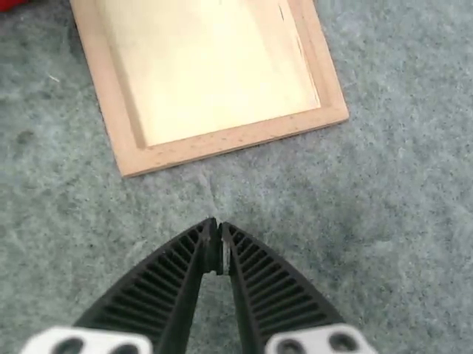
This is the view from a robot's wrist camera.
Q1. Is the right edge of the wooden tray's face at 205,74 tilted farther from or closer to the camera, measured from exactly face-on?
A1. Farther

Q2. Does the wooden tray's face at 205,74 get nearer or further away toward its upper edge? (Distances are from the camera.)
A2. Further away

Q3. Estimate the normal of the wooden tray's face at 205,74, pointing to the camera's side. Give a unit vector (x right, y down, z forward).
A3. x=0.27, y=-0.23, z=-0.94

